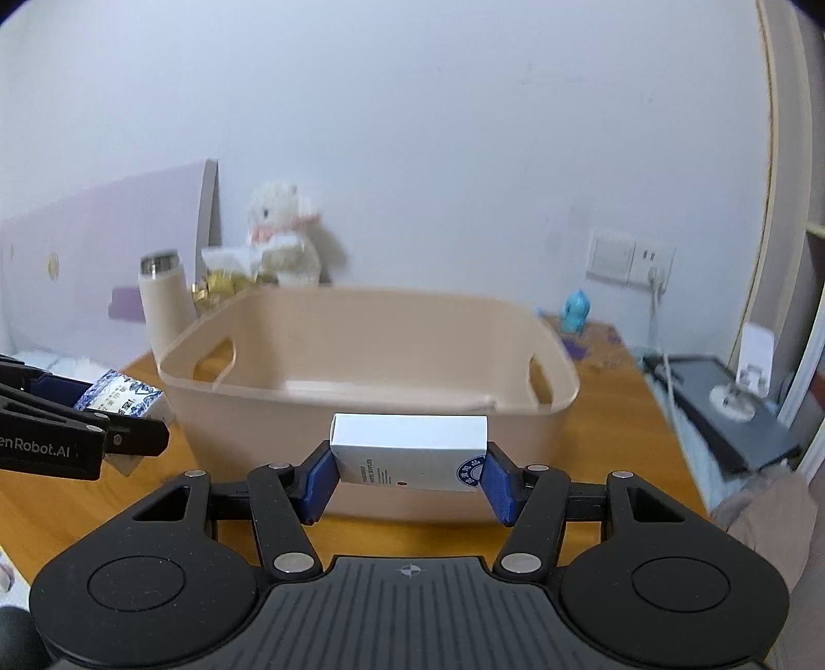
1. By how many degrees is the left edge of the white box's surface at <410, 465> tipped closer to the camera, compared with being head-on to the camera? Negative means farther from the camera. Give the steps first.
Normal (right, down, forward): [-0.04, 0.43, -0.90]
Result: -4
